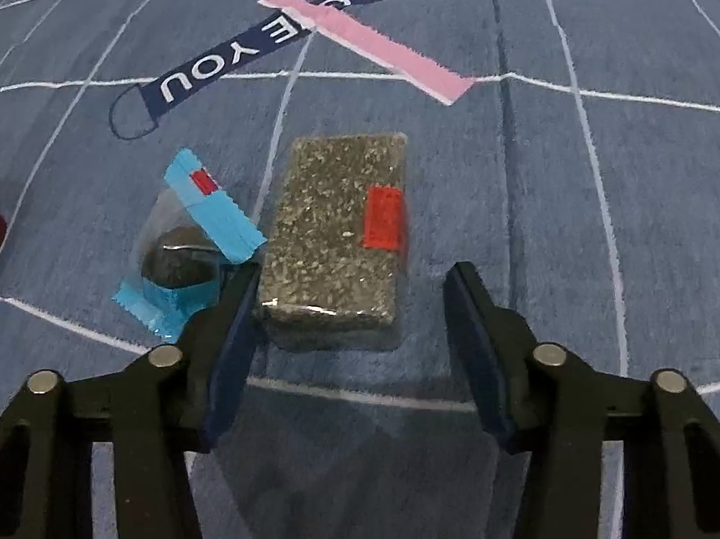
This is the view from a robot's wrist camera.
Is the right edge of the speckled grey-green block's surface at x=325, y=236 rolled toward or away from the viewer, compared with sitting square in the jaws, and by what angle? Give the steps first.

Normal (right, down, forward): (-0.08, -0.41, -0.91)
Line between the fingertips: (1.00, 0.00, 0.01)
Result: Toward by 6°

